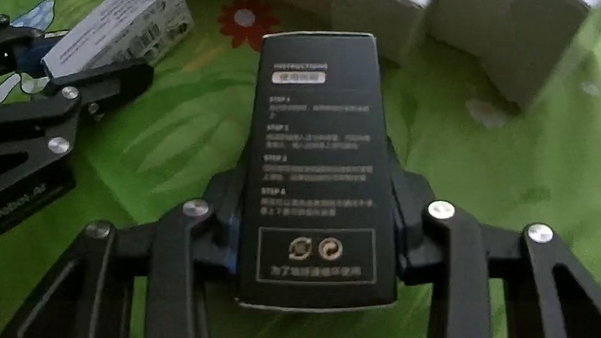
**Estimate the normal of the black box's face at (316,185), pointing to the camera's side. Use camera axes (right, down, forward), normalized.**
(-0.06, -0.32, -0.95)

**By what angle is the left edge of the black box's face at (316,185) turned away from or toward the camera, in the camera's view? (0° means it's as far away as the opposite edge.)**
Away from the camera by 1°

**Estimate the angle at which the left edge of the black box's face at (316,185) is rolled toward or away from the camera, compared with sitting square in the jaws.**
Away from the camera by 1°

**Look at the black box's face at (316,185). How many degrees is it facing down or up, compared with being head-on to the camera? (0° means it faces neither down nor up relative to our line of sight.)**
Up by 16°

